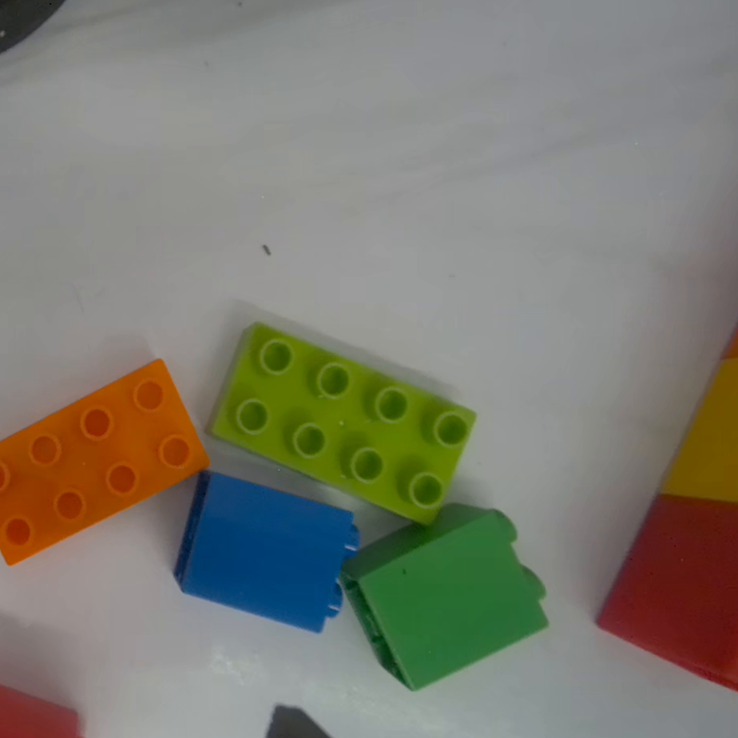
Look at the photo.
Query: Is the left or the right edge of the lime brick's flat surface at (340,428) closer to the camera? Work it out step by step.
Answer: Normal (right, down, forward): x=0.45, y=-0.10, z=-0.89
Result: left
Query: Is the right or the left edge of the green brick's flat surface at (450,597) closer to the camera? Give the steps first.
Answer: Normal (right, down, forward): x=0.46, y=-0.05, z=-0.89
Result: left
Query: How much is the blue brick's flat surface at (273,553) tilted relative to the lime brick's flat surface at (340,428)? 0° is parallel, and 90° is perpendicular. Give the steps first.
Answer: Normal (right, down, forward): x=0.46, y=-0.06, z=-0.89
Other normal: x=0.45, y=-0.10, z=-0.89
Result: 3 degrees
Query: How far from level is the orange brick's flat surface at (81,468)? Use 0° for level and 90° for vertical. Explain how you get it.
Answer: Normal (right, down, forward): x=0.46, y=-0.04, z=-0.89
Up: x=0.44, y=-0.09, z=-0.89
Result: 3 degrees
